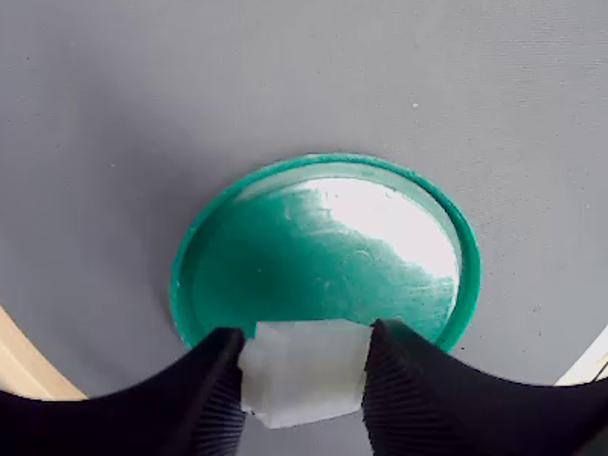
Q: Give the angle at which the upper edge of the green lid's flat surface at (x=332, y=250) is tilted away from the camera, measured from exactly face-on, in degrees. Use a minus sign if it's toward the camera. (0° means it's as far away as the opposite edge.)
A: -17
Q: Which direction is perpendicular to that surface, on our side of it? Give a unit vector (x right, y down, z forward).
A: [0.03, 0.24, -0.97]
